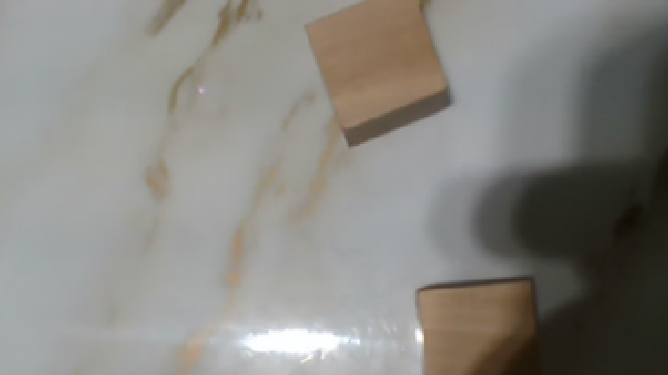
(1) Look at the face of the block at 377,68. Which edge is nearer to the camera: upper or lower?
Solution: Lower
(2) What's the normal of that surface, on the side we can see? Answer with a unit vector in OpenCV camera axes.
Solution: (-0.07, -0.09, -0.99)
